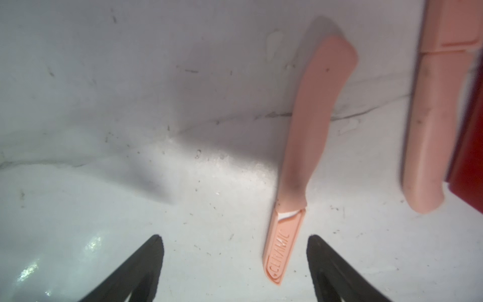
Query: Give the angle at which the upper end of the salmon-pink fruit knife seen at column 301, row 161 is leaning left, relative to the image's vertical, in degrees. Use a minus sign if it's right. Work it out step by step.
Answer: Ends: upper column 332, row 36; lower column 271, row 281
Result: -14
